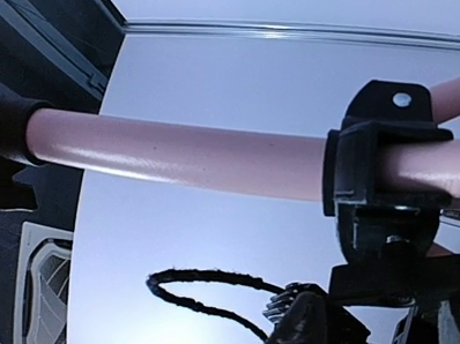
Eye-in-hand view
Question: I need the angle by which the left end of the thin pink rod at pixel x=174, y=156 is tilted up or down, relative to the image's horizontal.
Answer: 8 degrees up

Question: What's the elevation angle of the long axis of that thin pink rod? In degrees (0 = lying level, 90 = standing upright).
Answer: 89 degrees

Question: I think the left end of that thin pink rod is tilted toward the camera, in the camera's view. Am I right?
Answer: no

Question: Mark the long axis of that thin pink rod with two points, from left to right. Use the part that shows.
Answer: x=26, y=132 and x=322, y=172

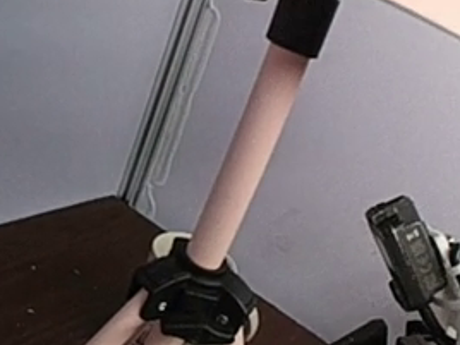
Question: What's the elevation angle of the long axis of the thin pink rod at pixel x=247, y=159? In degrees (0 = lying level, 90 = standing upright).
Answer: 88 degrees

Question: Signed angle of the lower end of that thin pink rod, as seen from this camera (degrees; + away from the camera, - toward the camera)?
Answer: 18

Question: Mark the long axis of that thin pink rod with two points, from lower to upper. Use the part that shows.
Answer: x=198, y=264 and x=293, y=52

